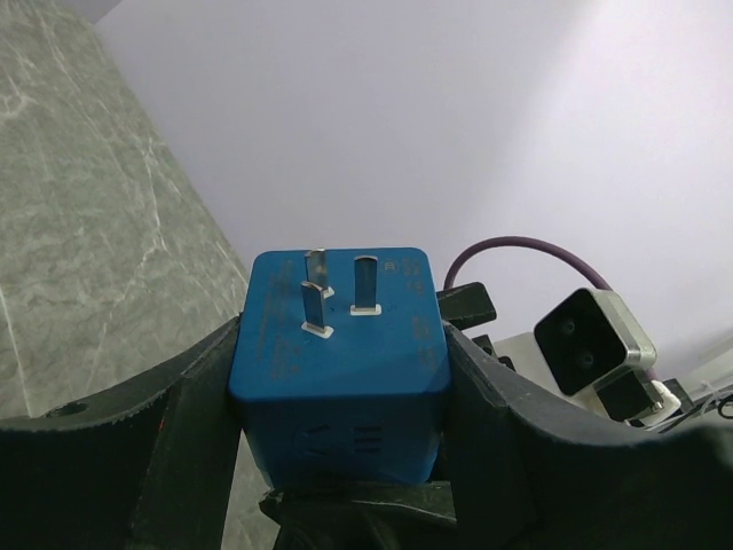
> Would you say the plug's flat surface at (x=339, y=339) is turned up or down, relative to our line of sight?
up
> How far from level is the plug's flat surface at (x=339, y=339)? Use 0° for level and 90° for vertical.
61°
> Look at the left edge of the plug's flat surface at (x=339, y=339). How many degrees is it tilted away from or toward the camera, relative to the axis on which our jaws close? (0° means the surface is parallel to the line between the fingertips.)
toward by 1°
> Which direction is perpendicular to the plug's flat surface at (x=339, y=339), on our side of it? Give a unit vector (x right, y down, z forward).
x=0.02, y=-0.70, z=-0.72
